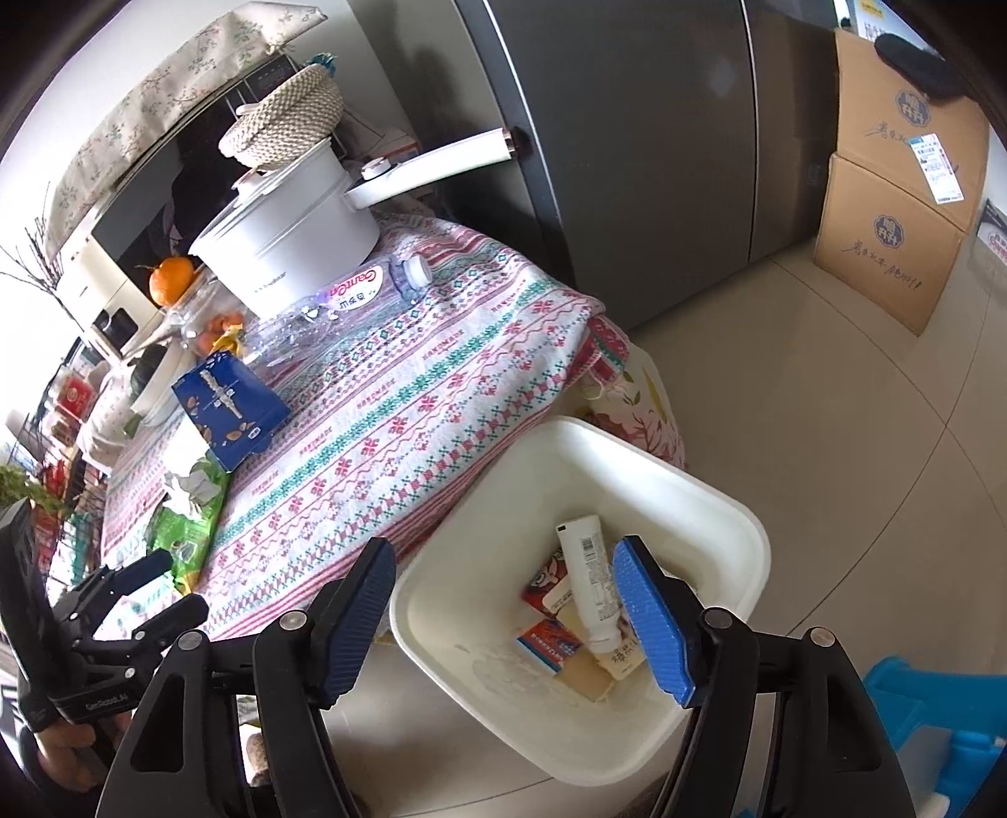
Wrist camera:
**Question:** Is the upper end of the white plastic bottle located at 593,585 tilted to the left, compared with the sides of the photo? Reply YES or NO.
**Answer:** YES

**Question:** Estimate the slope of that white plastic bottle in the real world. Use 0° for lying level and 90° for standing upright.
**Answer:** 19 deg

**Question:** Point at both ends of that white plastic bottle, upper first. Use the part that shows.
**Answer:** 577,518 and 608,652

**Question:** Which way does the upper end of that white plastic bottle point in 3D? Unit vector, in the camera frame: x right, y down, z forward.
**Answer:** x=-0.23, y=-0.93, z=0.29

